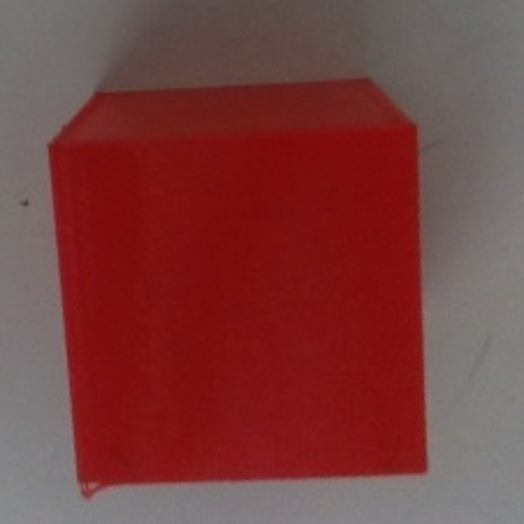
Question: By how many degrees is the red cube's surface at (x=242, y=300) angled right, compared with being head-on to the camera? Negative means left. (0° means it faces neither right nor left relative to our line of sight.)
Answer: 4

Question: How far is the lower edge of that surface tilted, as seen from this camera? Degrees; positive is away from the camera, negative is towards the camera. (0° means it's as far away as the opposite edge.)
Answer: 21

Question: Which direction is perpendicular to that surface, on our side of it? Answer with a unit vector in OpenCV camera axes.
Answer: x=0.09, y=0.32, z=-0.94

